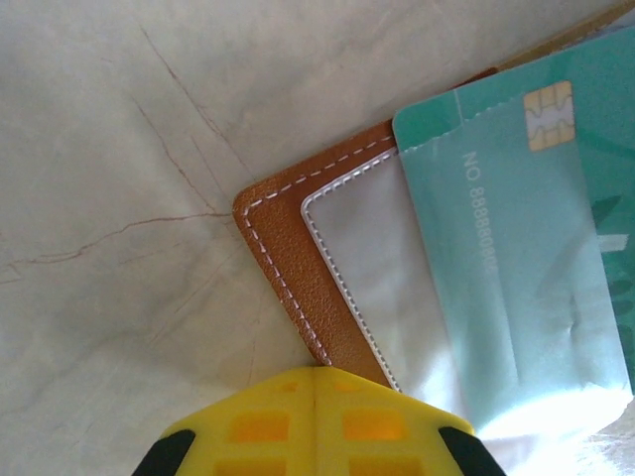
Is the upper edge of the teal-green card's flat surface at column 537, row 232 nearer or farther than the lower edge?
nearer
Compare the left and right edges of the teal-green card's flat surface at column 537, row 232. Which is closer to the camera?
left
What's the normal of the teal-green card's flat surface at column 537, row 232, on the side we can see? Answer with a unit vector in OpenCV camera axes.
(0.13, 0.33, -0.93)
